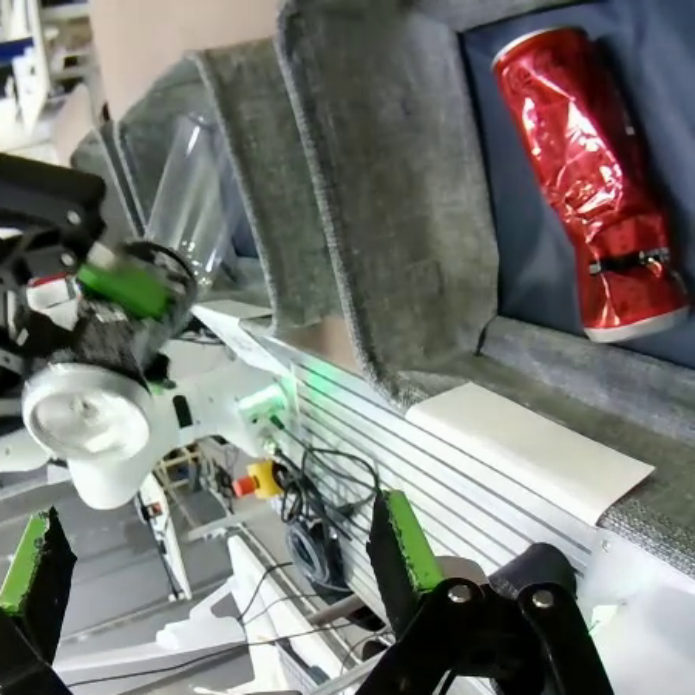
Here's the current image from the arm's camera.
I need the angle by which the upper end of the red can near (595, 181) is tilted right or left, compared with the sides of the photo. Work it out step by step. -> Ends: upper (529, 33); lower (641, 335)
Result: 20 degrees left
